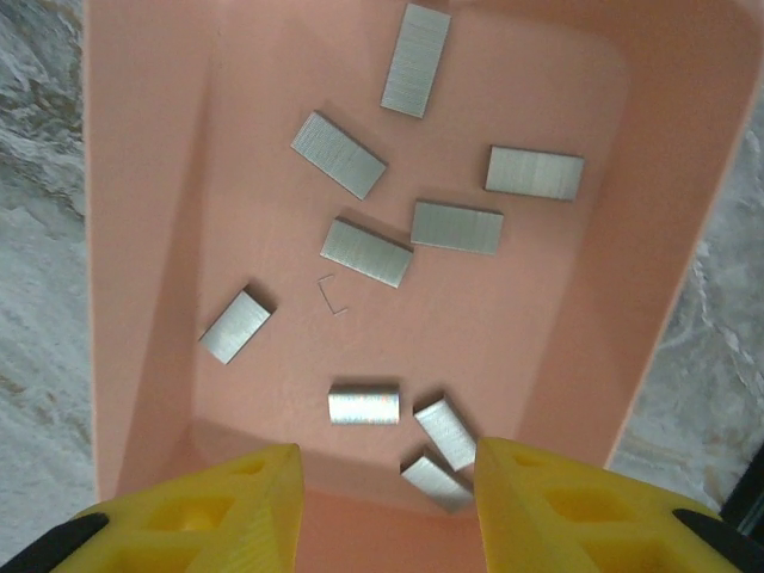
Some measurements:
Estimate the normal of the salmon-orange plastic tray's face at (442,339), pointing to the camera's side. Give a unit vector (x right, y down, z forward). (-0.09, 0.31, -0.95)
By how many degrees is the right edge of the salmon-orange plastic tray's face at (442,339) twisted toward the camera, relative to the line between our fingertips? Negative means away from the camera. 5
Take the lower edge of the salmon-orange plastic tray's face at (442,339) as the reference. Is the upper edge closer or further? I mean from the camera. closer
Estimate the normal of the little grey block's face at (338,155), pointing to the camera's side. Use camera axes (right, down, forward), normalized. (-0.09, 0.31, -0.95)
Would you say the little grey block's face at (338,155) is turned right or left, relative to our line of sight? left
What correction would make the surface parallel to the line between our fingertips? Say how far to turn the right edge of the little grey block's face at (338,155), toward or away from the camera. turn it away from the camera by 5°
